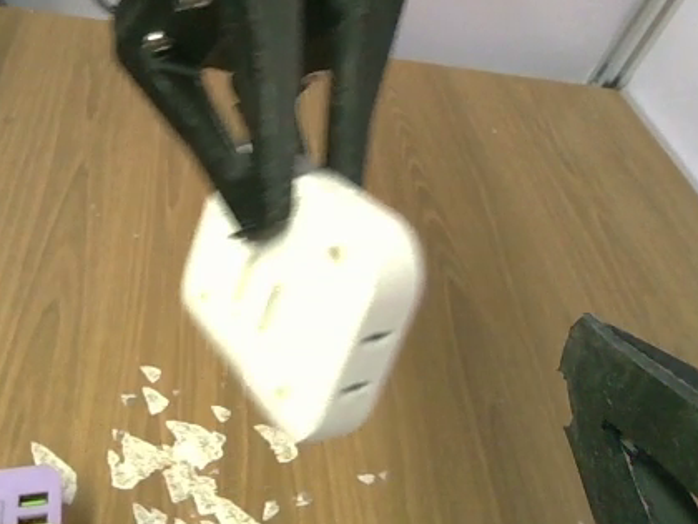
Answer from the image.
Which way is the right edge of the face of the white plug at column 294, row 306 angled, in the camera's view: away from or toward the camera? Toward the camera
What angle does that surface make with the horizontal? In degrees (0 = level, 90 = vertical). 68 degrees
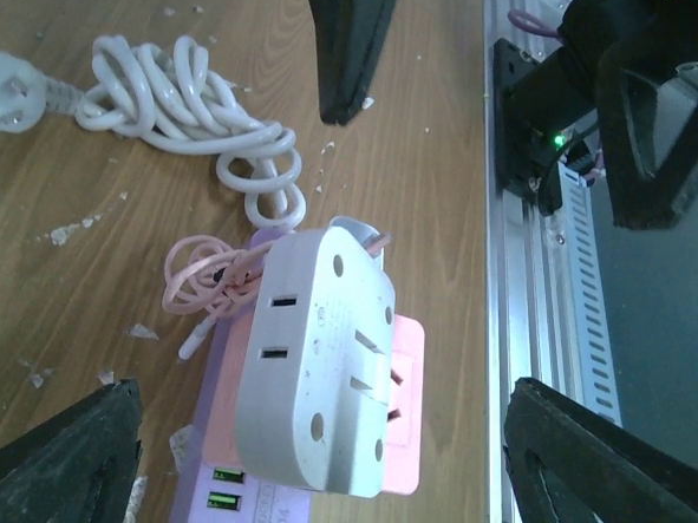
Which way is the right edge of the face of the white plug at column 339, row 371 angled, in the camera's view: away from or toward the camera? Away from the camera
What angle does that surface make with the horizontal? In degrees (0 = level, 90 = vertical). 34 degrees
